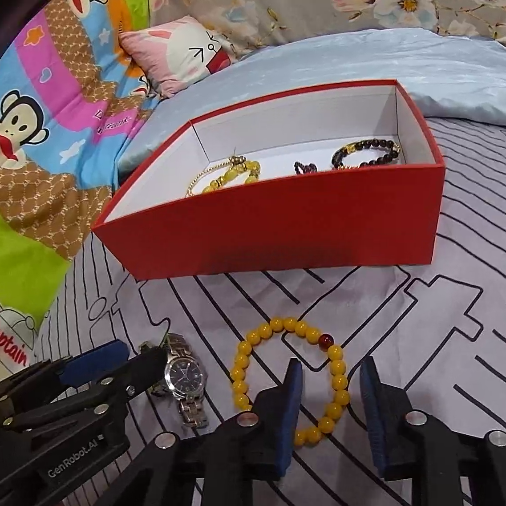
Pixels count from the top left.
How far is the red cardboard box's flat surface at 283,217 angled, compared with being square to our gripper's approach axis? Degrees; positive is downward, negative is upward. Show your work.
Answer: Normal (right, down, forward): (-0.23, 0.77, -0.60)
Fingers: (0.28, -0.09, 0.96)
Result: 45
